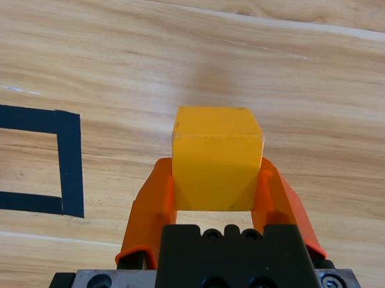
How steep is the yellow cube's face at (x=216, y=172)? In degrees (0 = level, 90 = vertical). 4°
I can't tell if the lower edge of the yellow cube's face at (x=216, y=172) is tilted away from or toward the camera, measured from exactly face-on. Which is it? Away
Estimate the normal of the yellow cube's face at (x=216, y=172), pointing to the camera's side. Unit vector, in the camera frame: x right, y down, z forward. (0.00, 0.42, -0.91)
